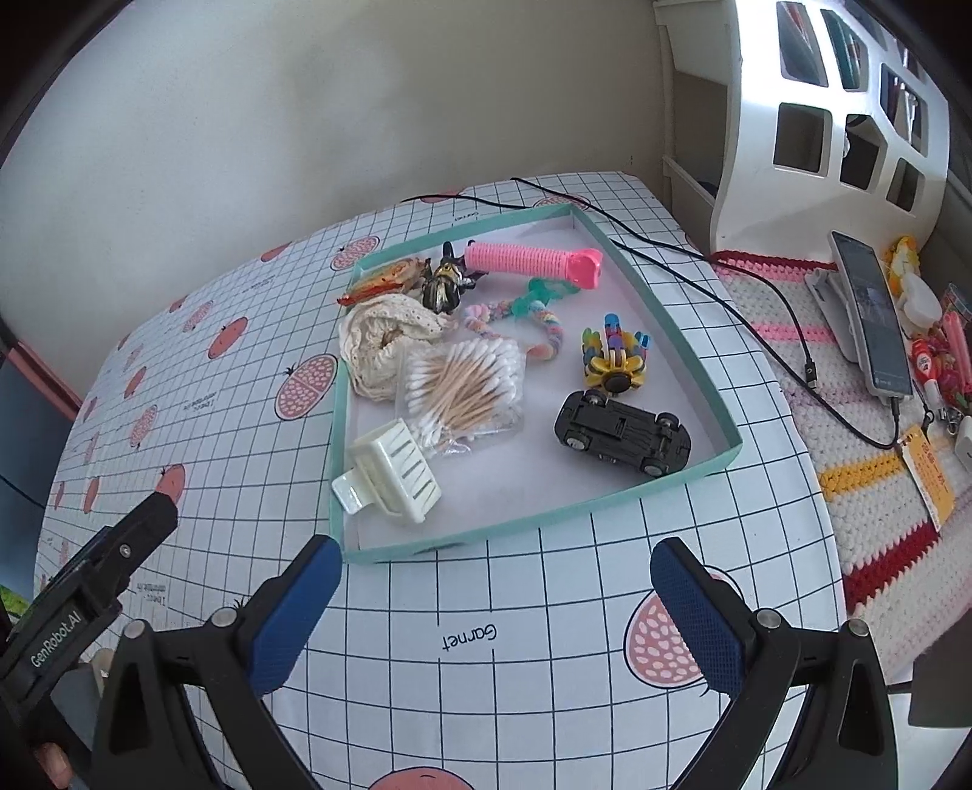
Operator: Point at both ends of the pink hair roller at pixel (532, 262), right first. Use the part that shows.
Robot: (600, 273) and (464, 254)
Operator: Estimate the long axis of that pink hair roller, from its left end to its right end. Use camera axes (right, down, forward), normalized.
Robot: (0.93, 0.22, -0.31)
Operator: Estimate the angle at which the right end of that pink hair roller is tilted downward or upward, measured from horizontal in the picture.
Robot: 8 degrees downward
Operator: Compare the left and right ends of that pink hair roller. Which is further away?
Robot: the left end
